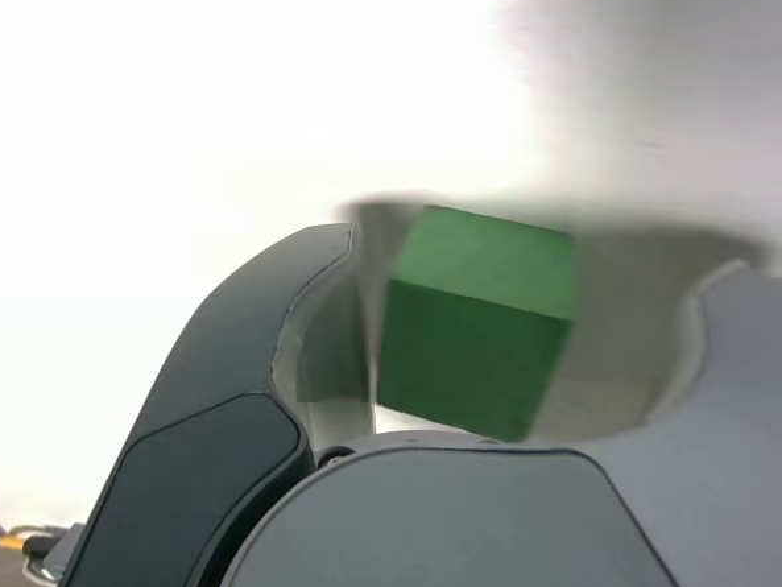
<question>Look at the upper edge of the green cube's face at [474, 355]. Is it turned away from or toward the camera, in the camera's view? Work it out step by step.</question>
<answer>Normal (right, down, forward): [-0.23, 0.48, -0.85]
Result: toward the camera</answer>
